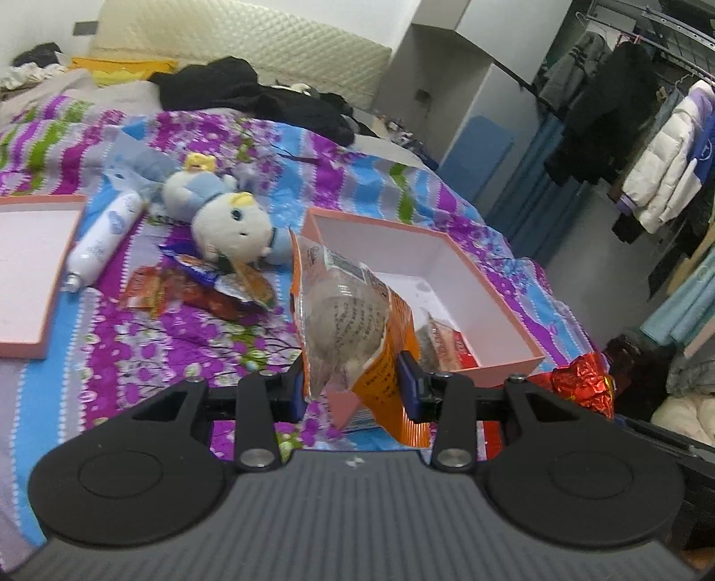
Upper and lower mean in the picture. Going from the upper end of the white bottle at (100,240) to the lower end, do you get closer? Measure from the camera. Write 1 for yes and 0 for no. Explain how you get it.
Ends: lower (67,291); upper (138,193)
Axis, upper to lower (right, down, forward): [0.07, 0.70, -0.71]
Result: 1

